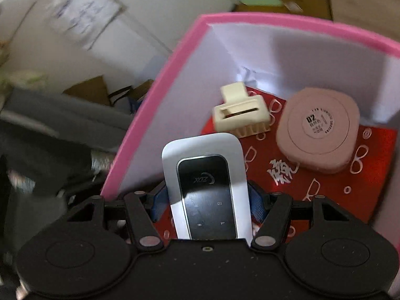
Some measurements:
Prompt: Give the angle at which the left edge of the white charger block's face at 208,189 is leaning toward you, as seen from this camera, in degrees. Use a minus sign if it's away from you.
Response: -6

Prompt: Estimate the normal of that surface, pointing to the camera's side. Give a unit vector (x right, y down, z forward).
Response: x=-0.14, y=-0.02, z=-0.99

